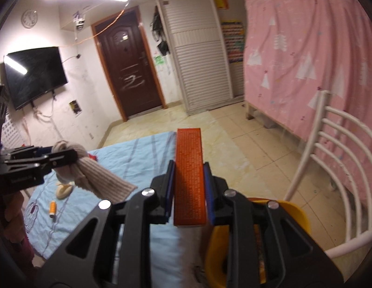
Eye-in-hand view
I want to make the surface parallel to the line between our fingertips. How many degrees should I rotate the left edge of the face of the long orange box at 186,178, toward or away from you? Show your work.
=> Normal (right, down, forward): x=-0.02, y=-0.57, z=-0.82
Line between the fingertips: x=1.00, y=0.00, z=-0.01
Result: turn it toward me by 1°
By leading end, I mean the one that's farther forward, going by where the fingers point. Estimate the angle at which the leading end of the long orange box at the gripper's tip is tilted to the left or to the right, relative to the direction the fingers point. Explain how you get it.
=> Ends: upper 187,128; lower 190,226
Axis, lower to upper (right, down, forward): x=-0.01, y=-0.82, z=0.57
Fingers: x=0.01, y=-0.33, z=0.94
Result: left by 2°
